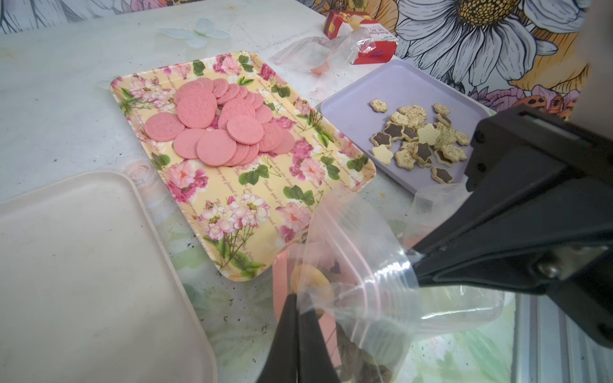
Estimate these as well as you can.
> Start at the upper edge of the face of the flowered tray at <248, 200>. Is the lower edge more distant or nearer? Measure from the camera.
nearer
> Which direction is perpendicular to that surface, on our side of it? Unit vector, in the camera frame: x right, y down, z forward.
[0.21, -0.55, -0.81]
